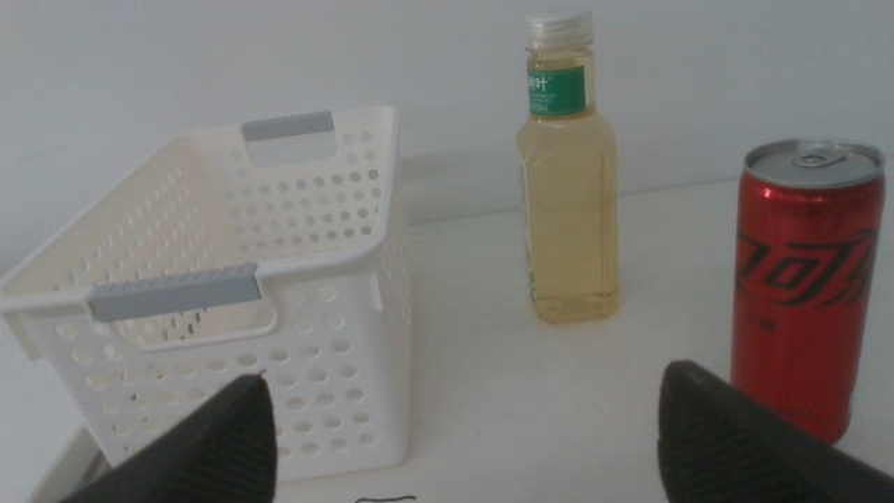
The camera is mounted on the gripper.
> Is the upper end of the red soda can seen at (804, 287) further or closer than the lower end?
Closer.
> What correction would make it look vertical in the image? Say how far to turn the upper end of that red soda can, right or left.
Turn it left by 6 deg.
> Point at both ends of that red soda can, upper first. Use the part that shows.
(820, 140) and (788, 434)
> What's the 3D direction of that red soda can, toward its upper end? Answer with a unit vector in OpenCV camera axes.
[-0.17, -0.87, -0.47]
